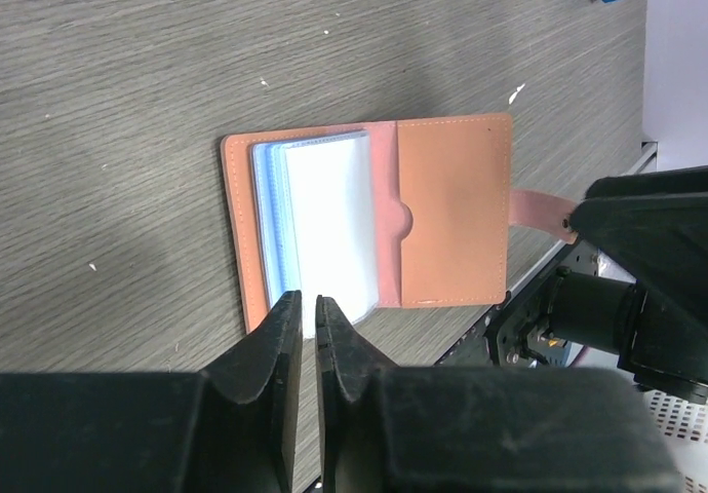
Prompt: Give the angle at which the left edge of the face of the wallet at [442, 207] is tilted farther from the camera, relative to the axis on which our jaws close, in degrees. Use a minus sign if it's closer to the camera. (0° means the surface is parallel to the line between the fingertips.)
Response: 4

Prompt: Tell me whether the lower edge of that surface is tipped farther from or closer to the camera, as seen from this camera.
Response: farther

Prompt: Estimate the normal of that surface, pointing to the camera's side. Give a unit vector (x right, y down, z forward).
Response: x=0.03, y=0.28, z=-0.96

